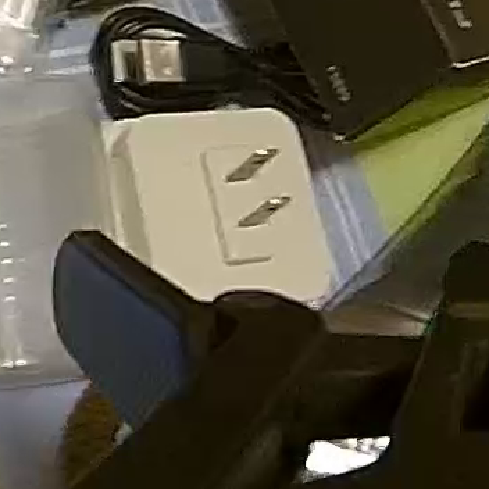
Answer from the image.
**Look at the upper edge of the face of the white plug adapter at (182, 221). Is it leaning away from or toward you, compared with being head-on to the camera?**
away

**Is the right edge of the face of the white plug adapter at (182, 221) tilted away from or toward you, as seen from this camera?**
away

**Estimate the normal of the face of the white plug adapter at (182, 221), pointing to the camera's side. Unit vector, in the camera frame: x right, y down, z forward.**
[0.48, -0.30, -0.82]

